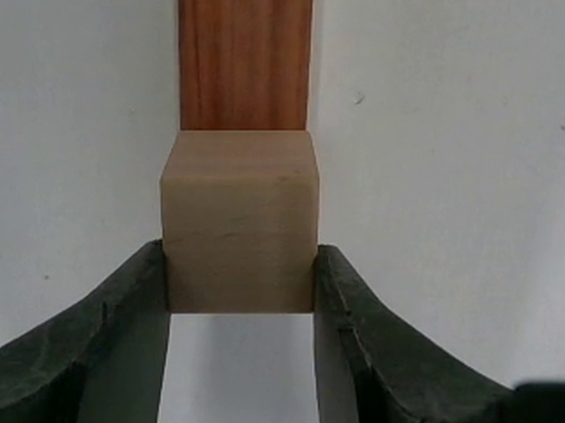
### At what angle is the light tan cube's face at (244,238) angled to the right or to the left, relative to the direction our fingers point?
2° right

